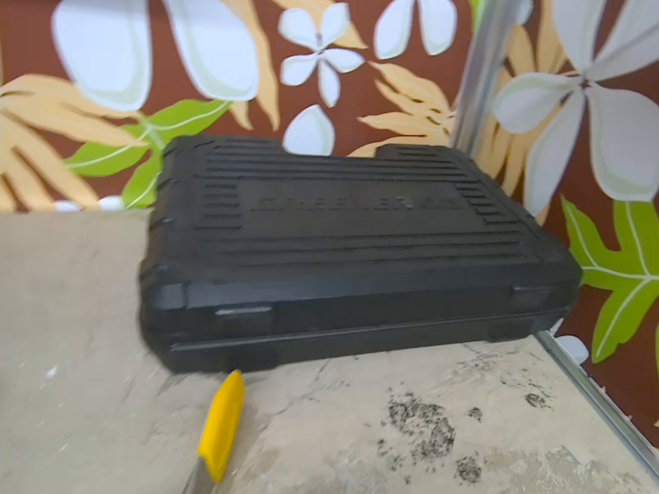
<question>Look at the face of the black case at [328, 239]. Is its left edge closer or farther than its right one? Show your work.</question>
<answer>Normal (right, down, forward): (0.10, -0.84, -0.53)
Result: Closer.</answer>
